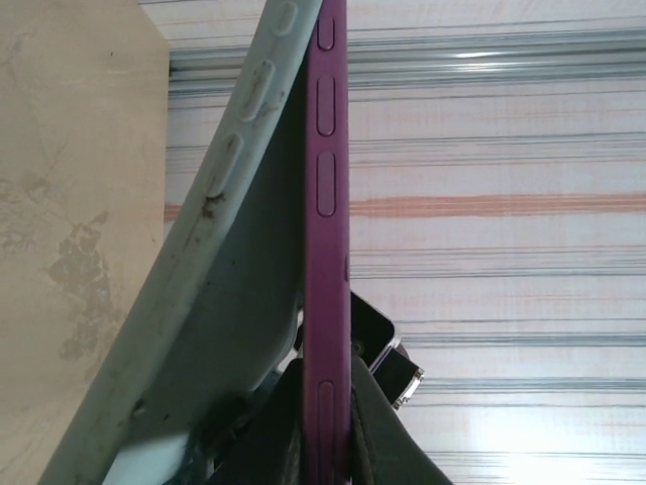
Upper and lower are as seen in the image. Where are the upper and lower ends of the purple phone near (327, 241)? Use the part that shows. (327, 0) and (327, 484)
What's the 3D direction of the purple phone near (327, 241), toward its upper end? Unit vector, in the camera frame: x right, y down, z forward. (0.00, -0.99, 0.16)
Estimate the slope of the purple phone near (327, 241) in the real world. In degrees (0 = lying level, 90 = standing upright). 0°.
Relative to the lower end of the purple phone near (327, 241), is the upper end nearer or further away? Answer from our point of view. Further away.
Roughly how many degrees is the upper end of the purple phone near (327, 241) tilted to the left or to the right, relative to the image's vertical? 0°.
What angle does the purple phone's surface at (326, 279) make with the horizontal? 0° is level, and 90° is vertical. 82°.
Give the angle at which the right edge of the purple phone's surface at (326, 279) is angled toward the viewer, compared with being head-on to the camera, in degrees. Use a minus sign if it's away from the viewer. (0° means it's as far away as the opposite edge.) -6
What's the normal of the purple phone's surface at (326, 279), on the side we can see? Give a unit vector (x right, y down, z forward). (0.09, -0.15, -0.98)
